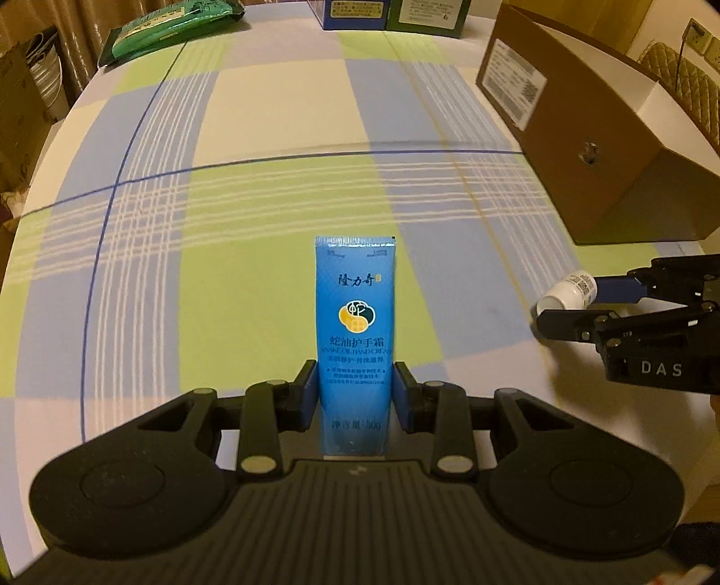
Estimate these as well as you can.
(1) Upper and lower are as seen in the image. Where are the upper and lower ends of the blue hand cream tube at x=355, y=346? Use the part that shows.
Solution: x=355, y=236 and x=355, y=456
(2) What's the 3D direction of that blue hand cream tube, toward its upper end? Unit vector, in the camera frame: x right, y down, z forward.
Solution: [0.00, -0.99, -0.12]
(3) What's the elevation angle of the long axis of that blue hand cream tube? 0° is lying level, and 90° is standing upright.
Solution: 32°
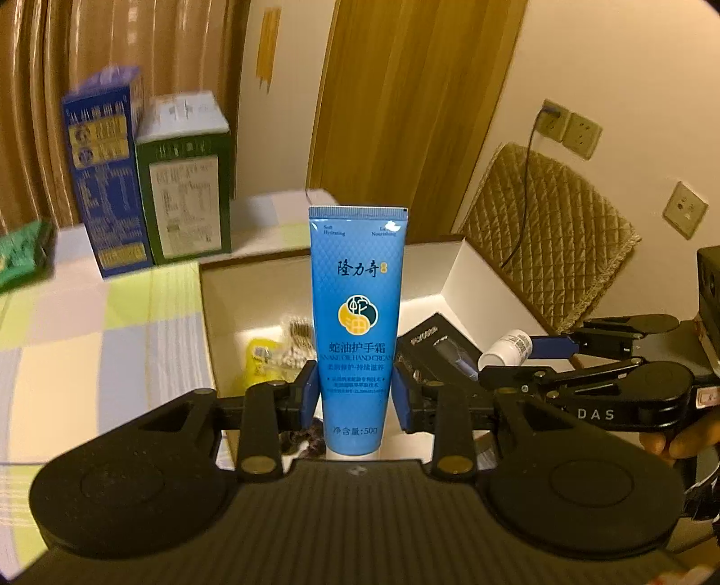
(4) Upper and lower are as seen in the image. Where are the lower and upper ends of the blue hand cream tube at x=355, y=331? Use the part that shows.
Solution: x=356, y=455 and x=354, y=206
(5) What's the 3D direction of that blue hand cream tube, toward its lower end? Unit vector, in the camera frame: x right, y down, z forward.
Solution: [0.00, 0.95, 0.31]
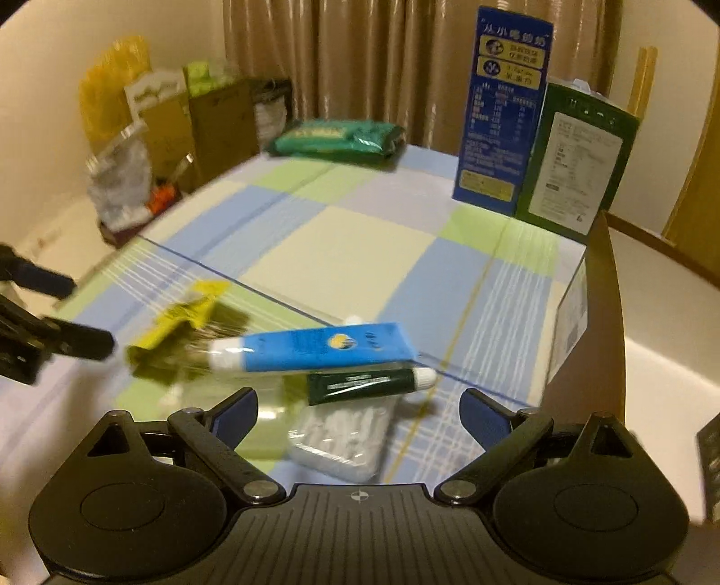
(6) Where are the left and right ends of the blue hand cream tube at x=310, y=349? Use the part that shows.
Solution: x=206, y=357 and x=415, y=338
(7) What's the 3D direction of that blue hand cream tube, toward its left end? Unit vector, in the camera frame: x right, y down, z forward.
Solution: [-0.95, 0.05, -0.30]
